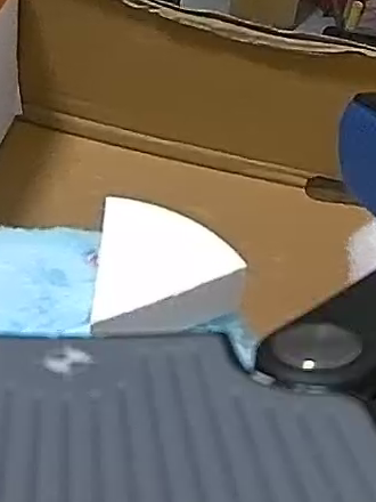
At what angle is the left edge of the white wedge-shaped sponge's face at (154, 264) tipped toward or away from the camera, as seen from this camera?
Toward by 2°.
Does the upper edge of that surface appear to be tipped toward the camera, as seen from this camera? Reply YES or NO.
NO
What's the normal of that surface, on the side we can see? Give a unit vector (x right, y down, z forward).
(0.05, -0.62, -0.78)
